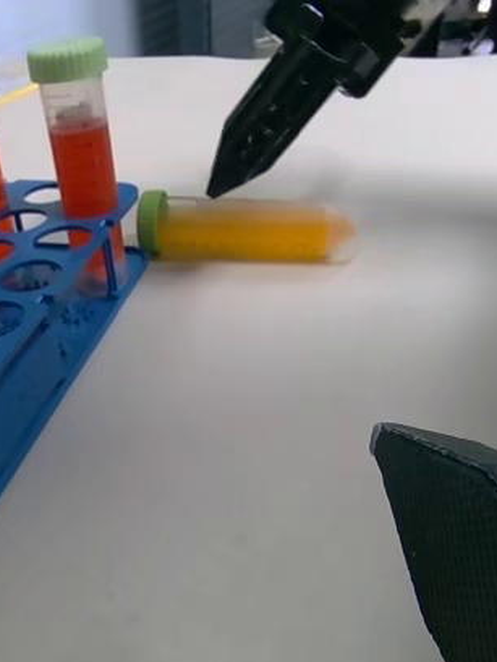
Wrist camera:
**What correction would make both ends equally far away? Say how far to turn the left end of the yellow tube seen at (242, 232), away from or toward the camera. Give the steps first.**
Ends: left (137, 228); right (353, 237)
Axis, right to left (right, down, forward): [-0.99, -0.10, 0.10]
Result: turn it toward the camera by 7°

